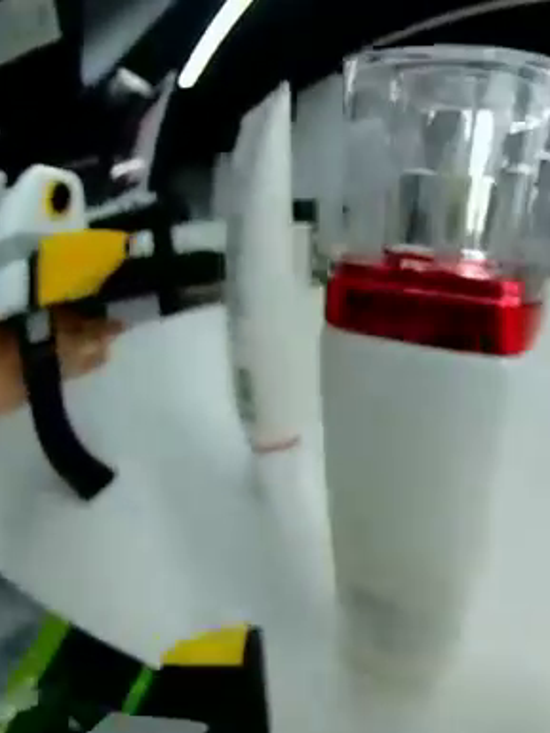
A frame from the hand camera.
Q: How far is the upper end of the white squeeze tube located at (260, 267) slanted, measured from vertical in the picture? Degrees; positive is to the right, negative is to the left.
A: 1
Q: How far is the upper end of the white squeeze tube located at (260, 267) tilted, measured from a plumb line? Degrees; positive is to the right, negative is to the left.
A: 2
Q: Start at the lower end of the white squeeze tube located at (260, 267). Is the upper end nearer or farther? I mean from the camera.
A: Nearer
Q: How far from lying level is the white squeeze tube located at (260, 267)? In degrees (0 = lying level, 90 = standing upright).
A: 87 degrees
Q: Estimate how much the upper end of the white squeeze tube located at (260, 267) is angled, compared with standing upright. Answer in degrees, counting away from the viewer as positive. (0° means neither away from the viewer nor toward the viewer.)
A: 2
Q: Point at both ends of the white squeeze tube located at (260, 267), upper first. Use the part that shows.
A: (276, 84) and (270, 454)
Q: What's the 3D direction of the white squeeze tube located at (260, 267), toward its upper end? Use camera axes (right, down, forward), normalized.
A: (-0.06, -0.93, -0.35)
